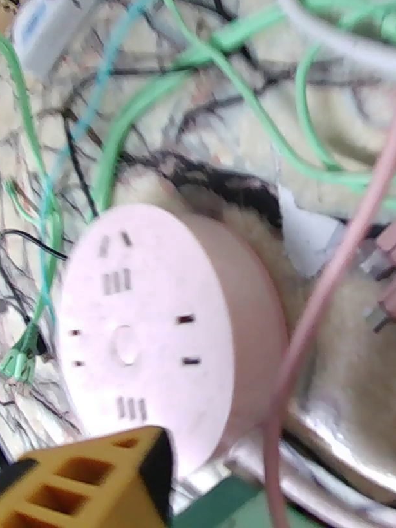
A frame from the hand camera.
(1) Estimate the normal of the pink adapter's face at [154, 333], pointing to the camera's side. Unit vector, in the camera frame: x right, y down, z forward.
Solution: [-0.68, -0.07, -0.73]
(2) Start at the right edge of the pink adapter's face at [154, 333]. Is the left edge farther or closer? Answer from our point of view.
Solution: Farther.
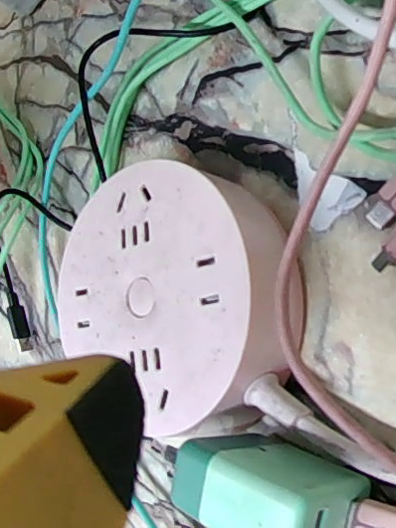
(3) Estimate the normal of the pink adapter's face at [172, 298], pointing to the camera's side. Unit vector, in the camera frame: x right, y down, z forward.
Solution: [-0.67, -0.15, -0.72]
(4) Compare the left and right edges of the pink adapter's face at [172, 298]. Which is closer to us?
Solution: Right.
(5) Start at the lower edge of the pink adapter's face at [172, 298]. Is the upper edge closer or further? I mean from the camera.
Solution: Further.
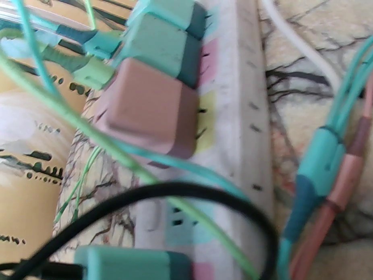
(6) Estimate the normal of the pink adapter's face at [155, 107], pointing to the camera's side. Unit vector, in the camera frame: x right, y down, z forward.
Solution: [0.59, -0.32, -0.74]
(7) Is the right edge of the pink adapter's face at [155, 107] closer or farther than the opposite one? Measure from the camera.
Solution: Farther.
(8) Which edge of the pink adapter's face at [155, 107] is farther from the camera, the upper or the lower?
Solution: Upper.
